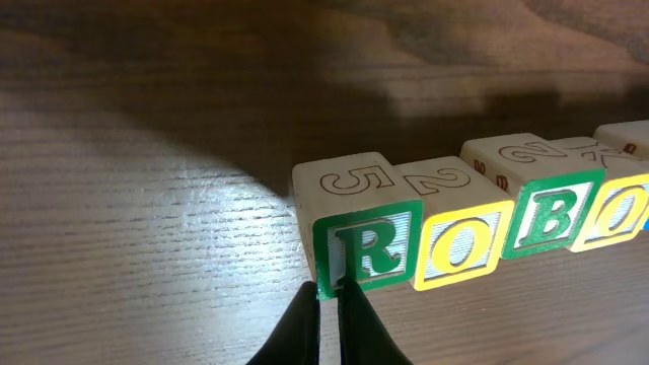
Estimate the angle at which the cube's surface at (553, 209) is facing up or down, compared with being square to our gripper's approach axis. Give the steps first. Normal (right, down, forward): (0.21, 0.48, -0.85)
Fingers: (0.01, -0.44, 0.90)
Result: Down by 3°
